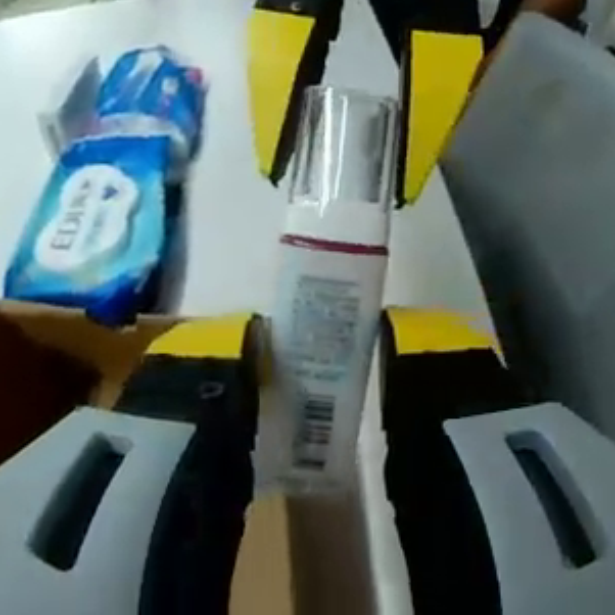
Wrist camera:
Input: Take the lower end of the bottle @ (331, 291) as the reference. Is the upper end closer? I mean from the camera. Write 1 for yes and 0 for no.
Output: 1
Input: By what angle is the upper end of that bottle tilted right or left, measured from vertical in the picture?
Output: right by 4 degrees
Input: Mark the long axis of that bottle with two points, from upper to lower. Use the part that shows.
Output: (344, 87) and (315, 492)
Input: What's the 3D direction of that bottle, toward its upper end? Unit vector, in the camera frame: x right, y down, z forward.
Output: (0.07, -0.97, -0.21)
